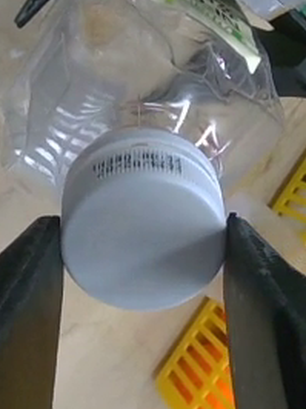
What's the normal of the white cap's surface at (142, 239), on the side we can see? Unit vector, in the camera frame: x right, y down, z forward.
x=0.05, y=0.49, z=-0.87
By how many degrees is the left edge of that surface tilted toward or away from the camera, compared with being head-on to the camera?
toward the camera by 2 degrees
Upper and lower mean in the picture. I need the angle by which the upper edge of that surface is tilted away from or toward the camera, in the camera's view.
toward the camera by 32 degrees
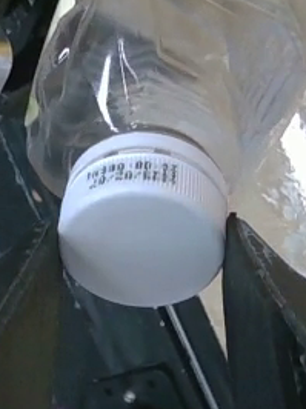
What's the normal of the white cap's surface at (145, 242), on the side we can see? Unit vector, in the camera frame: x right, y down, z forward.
x=-0.03, y=0.56, z=-0.82
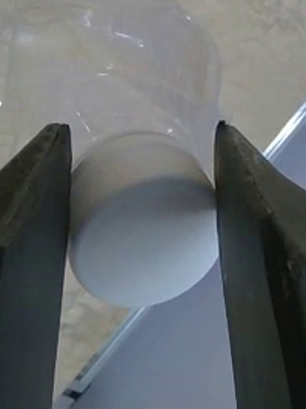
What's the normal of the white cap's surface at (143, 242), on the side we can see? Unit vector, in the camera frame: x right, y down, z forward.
x=0.27, y=0.65, z=-0.71
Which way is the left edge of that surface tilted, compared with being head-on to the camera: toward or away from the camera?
toward the camera
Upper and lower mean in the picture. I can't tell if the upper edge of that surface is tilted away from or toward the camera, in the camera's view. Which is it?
toward the camera
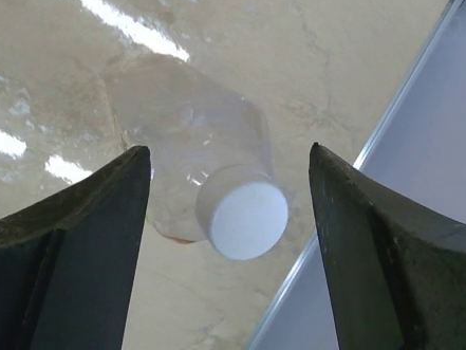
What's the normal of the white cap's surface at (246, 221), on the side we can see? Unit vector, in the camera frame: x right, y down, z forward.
x=0.34, y=0.33, z=-0.88
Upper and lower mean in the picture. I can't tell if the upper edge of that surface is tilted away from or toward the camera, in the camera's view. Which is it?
toward the camera
